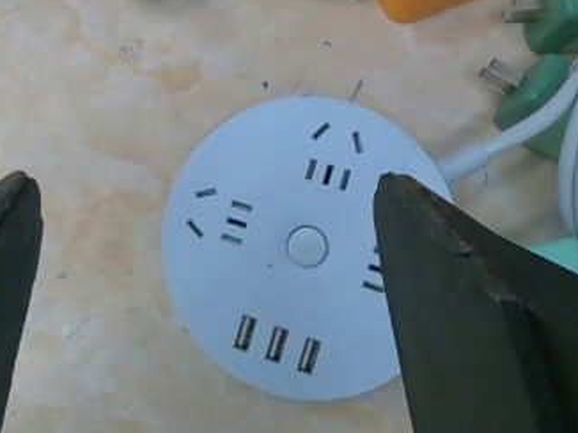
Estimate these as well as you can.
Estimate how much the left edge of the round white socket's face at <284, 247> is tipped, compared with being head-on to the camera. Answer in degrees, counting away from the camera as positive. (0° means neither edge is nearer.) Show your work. Normal (right, down, forward): (-0.11, 0.06, -0.99)
Result: 7
